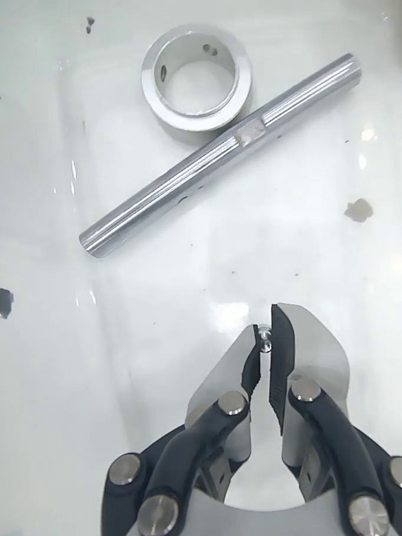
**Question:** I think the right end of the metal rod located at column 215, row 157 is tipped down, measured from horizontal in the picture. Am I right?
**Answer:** Nope

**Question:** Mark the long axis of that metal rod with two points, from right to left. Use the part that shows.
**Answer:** column 358, row 60 and column 87, row 251

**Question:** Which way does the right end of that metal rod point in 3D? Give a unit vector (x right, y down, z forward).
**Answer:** x=0.79, y=-0.59, z=-0.17

